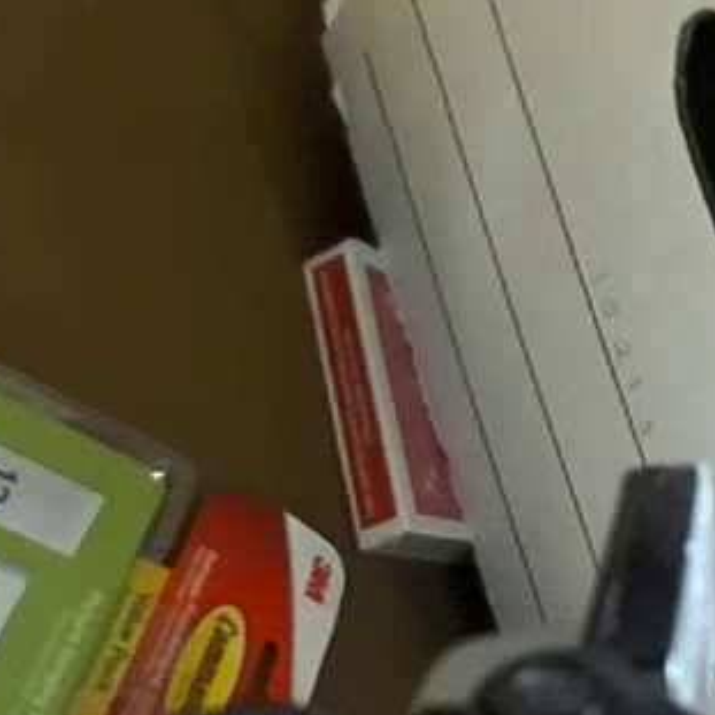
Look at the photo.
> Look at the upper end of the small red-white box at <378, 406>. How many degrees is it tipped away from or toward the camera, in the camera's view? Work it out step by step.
Ends: upper <341, 241>; lower <415, 569>
Axis, lower to upper (right, down, forward): [-0.20, -0.92, 0.33]
Result: away by 18 deg
